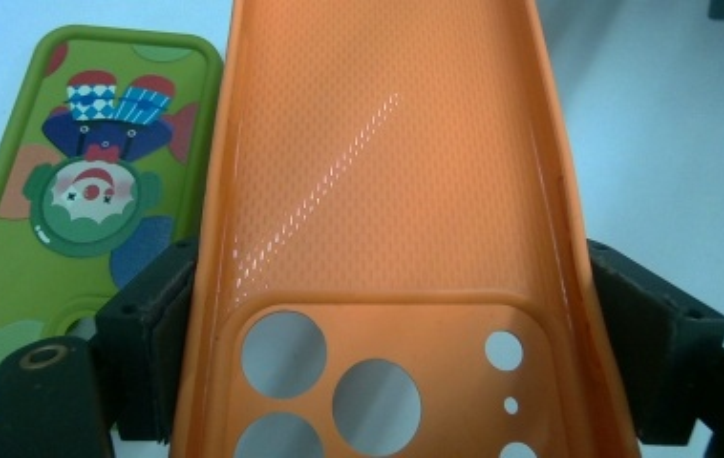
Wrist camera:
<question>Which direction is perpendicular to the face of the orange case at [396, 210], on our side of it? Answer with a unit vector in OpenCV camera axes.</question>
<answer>[0.07, -0.37, -0.92]</answer>
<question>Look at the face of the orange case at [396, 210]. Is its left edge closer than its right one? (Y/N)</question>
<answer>Y</answer>
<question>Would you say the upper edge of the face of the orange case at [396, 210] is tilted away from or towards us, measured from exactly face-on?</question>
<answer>Away</answer>
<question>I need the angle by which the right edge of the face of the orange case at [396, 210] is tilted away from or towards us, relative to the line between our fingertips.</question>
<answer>2° away</answer>
